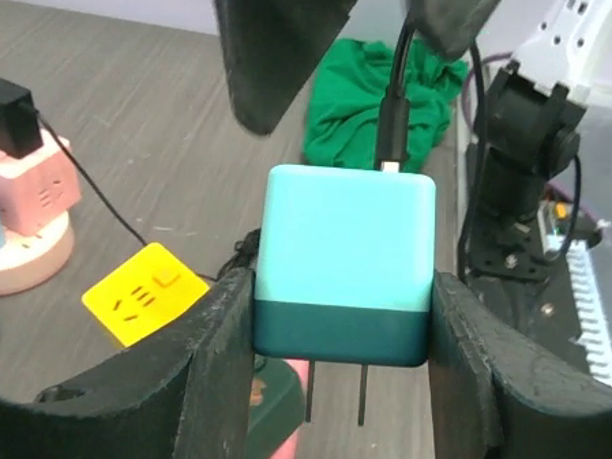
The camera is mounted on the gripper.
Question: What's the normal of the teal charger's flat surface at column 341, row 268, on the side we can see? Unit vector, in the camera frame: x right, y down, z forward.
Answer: [-0.08, -0.09, -0.99]

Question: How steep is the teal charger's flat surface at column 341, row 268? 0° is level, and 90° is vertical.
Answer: 42 deg

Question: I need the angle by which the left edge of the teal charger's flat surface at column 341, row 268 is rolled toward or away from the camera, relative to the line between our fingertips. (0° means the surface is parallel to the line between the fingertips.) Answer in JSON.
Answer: {"direction": "none", "degrees": 0}

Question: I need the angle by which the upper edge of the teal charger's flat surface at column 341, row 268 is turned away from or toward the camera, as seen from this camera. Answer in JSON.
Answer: {"direction": "away", "degrees": 1}

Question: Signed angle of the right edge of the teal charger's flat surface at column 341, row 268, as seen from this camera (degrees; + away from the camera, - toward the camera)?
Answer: -1

